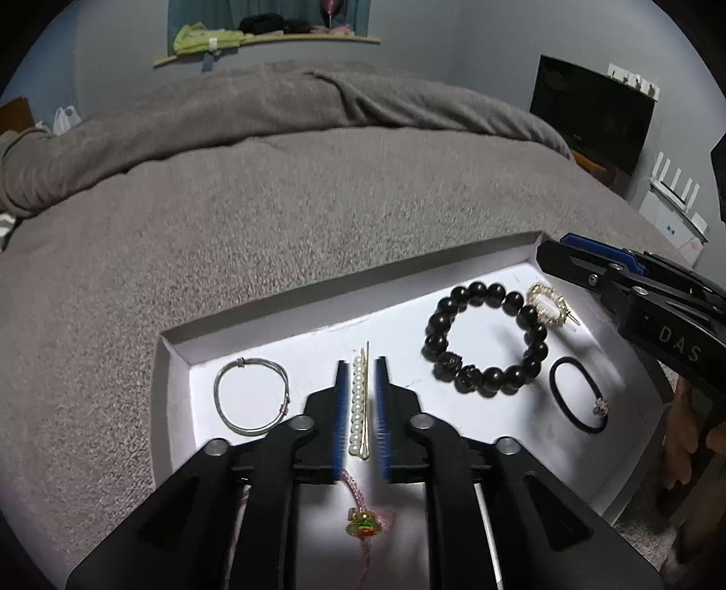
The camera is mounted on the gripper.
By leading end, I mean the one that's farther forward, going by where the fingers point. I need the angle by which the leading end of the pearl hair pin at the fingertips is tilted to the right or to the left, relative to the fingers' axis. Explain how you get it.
Ends: upper (360,342); lower (359,460)
Axis, lower to upper (right, down, forward): [0.00, -0.74, 0.67]
Fingers: [-0.01, -0.25, 0.97]
Result: 0 degrees.
